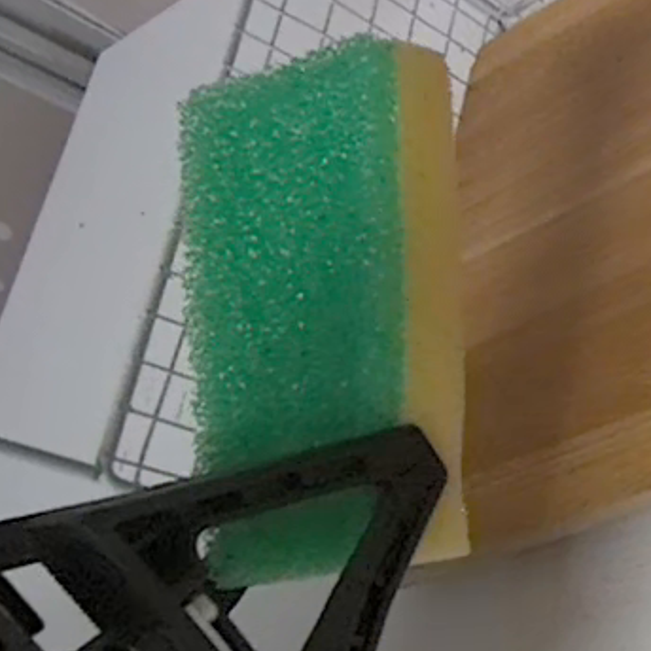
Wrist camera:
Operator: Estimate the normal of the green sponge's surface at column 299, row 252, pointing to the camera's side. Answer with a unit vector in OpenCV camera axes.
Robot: (-0.71, -0.11, -0.69)
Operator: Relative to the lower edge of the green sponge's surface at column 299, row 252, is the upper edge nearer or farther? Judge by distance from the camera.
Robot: farther
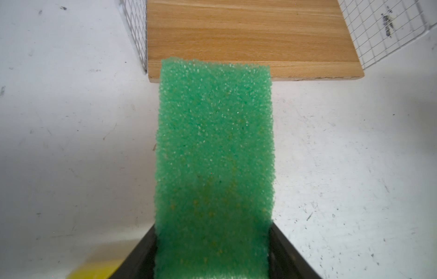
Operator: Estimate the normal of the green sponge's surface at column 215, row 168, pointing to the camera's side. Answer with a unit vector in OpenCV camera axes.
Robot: (0.19, -0.15, -0.97)
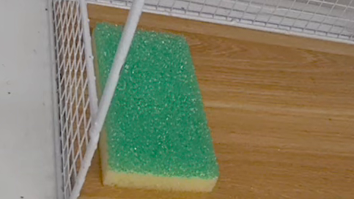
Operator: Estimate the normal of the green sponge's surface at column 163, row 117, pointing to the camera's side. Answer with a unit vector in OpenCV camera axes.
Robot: (0.35, -0.68, -0.64)
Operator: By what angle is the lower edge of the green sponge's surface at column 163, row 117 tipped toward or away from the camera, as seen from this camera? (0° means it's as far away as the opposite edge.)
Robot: 45 degrees toward the camera
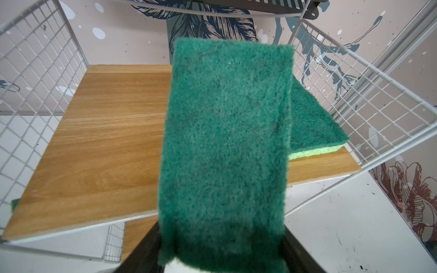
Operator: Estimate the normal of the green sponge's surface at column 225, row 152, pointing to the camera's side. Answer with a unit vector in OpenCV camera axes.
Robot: (-0.08, -0.09, -0.99)
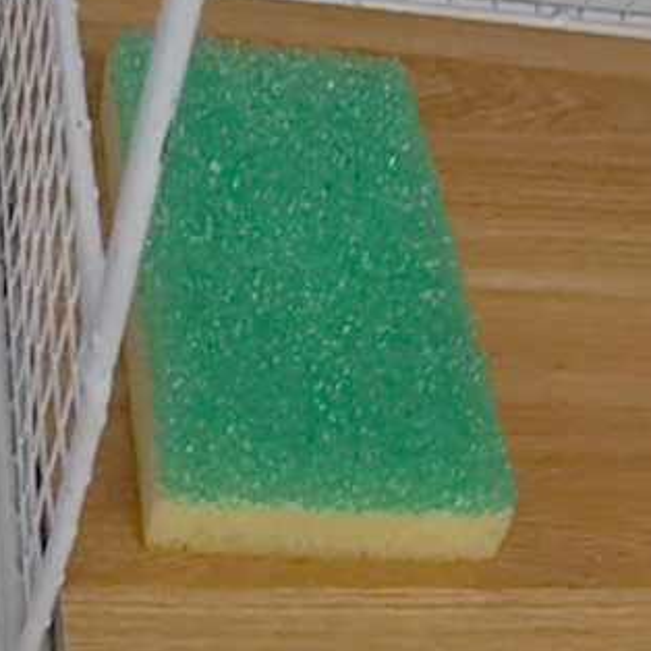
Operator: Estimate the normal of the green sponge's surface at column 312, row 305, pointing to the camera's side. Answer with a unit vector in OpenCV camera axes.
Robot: (0.28, -0.68, -0.67)
